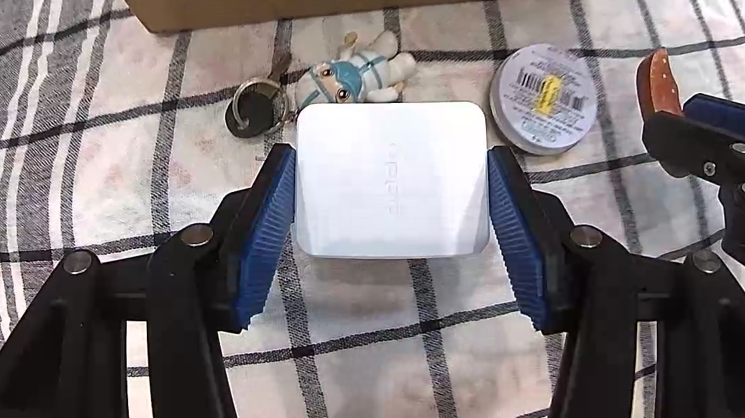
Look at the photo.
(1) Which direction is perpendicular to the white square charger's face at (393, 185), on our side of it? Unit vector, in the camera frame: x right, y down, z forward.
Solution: x=-0.03, y=0.17, z=-0.99
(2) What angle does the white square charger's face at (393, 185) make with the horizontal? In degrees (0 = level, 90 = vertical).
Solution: 14°
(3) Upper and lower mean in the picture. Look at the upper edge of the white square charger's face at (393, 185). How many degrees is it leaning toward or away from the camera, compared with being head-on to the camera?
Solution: toward the camera by 6°
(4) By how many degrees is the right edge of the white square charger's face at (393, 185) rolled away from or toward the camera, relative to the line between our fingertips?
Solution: 0°
